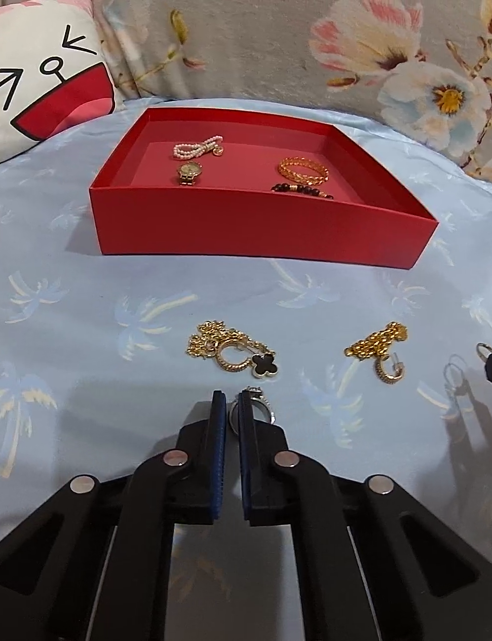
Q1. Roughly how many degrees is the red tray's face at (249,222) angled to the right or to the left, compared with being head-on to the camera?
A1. 9 deg right

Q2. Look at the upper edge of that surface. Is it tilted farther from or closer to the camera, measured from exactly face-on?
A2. closer

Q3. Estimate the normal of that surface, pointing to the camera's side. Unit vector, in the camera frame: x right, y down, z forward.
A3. (0.12, 0.78, -0.61)

